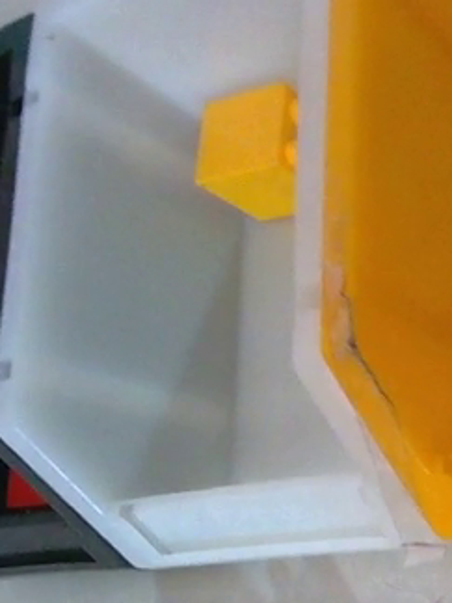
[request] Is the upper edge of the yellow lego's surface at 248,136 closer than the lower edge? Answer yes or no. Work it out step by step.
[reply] Normal (right, down, forward): (-0.71, -0.26, -0.66)
Result: no
